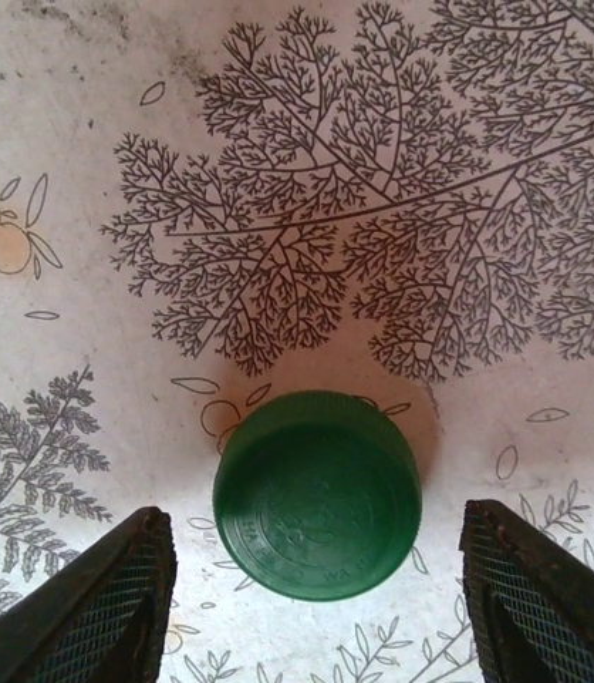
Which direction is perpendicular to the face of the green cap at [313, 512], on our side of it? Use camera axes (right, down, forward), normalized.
(-0.10, 0.27, -0.96)
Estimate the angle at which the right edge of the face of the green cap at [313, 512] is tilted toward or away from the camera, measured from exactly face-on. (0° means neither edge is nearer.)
toward by 5°
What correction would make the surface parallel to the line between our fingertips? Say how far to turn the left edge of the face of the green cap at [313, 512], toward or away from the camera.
turn it toward the camera by 4°
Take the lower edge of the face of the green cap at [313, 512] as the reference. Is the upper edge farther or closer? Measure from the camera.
closer
